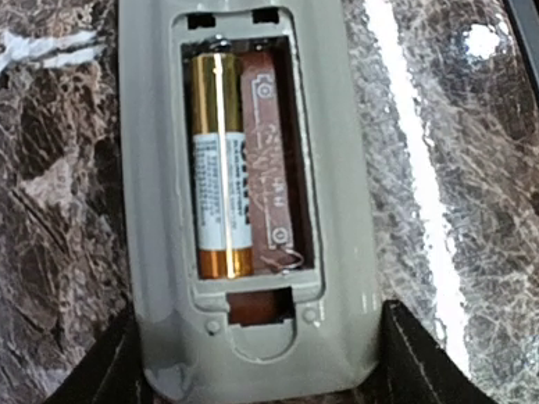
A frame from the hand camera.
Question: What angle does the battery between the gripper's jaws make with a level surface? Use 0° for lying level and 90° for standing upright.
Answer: 3°

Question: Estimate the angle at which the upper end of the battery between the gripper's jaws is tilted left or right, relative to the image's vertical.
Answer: 3° left

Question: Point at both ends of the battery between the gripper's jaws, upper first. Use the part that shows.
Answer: [214, 53] and [227, 278]

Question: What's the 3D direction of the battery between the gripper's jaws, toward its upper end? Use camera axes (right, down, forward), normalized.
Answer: [-0.07, -1.00, -0.01]

